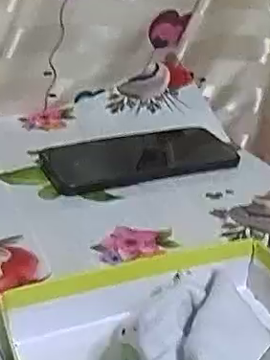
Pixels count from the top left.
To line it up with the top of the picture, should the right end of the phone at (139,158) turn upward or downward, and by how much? Turn it downward by 9 deg.
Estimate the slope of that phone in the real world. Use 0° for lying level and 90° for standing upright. 1 deg.
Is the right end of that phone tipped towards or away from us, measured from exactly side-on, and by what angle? Away from us by 23 deg.
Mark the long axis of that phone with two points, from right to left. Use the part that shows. (237,145) and (41,175)
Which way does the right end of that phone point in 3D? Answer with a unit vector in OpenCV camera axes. (0.92, -0.15, 0.36)
